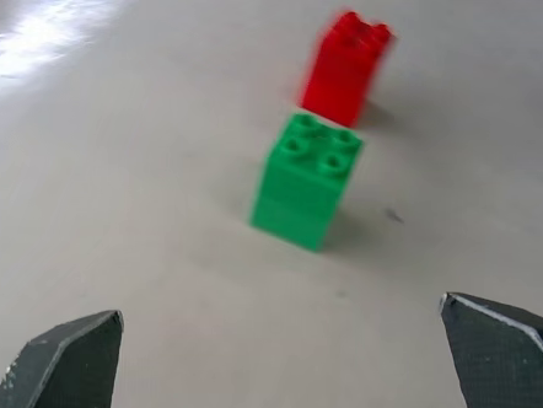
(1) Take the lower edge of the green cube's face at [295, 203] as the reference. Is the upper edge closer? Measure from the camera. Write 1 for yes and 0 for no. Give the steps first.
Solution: Normal (right, down, forward): (-0.29, 0.52, -0.81)
Result: 1
